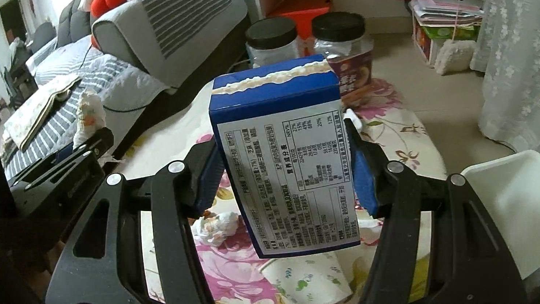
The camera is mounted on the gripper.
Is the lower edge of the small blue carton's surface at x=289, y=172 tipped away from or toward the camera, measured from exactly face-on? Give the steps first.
Normal (right, down, forward): [-0.08, 0.37, -0.93]
Result: away from the camera
